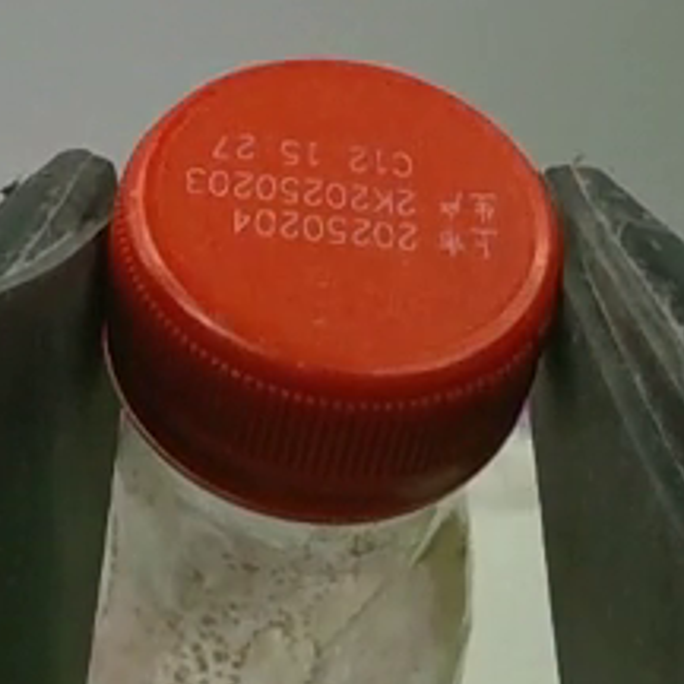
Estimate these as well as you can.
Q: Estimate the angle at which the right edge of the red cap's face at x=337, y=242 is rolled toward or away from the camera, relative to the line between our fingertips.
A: 7° away
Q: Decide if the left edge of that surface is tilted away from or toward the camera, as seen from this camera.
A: Toward
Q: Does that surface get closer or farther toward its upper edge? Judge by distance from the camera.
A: Farther
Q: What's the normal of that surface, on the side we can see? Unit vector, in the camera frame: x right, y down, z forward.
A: x=0.11, y=-0.56, z=-0.82
